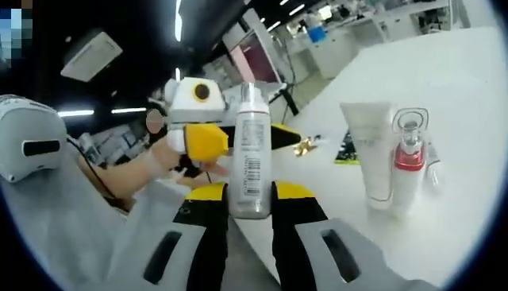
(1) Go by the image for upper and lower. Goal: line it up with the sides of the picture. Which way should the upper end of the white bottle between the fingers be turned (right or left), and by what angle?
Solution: Turn it left by 2 degrees.
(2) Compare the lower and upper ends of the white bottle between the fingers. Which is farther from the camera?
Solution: Upper.
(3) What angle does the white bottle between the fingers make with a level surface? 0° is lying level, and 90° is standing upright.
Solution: 32 degrees.
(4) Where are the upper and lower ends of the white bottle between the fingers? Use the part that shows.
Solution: column 254, row 82 and column 250, row 219
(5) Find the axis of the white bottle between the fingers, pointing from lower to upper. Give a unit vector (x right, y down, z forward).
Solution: [0.02, -0.93, 0.37]
